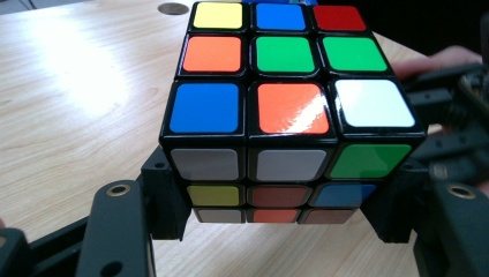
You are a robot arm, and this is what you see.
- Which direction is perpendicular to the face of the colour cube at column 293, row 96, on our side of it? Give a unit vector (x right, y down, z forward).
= (0.01, -0.53, -0.85)
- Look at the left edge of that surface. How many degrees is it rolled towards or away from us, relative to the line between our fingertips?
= 0 degrees.
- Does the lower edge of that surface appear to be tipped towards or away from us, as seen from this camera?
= Towards us.
